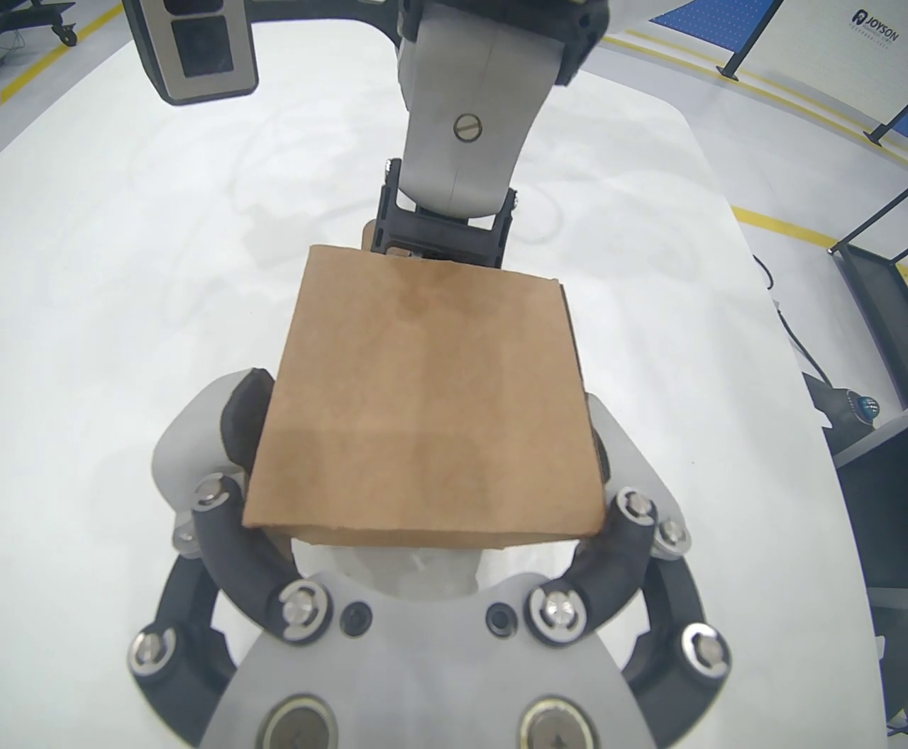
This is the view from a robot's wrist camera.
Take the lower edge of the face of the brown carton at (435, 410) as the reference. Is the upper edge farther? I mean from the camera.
Yes
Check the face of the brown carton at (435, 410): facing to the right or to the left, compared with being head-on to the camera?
Right
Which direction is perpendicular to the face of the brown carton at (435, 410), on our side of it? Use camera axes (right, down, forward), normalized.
(0.21, -0.44, -0.87)
